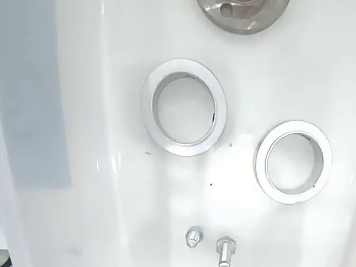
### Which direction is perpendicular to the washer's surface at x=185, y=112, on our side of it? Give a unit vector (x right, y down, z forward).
[-0.11, 0.02, -0.99]

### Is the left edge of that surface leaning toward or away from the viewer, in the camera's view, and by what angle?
Away by 5 degrees.

